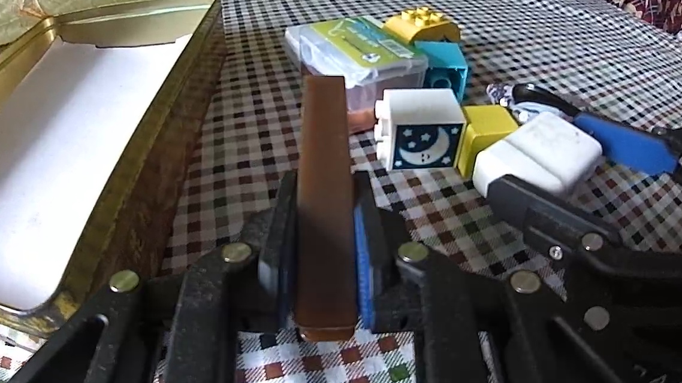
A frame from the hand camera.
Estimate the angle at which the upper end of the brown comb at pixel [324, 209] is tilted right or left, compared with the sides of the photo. 1 deg left.
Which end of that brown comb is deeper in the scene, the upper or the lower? The upper end.
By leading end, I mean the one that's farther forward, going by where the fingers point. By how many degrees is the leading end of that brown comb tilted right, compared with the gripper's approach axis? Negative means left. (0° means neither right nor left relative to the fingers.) -1
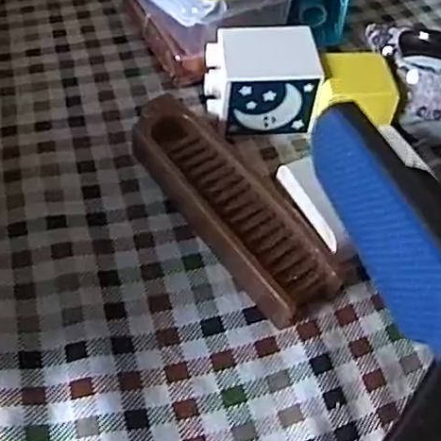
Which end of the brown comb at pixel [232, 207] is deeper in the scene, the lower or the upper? The upper end.
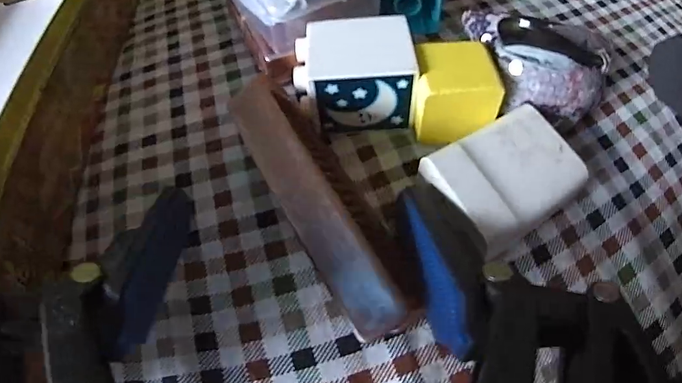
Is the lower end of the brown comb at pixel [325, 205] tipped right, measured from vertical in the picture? Yes.
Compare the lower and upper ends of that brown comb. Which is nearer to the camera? The lower end.
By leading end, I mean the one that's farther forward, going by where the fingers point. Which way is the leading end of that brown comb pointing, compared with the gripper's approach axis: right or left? Left.
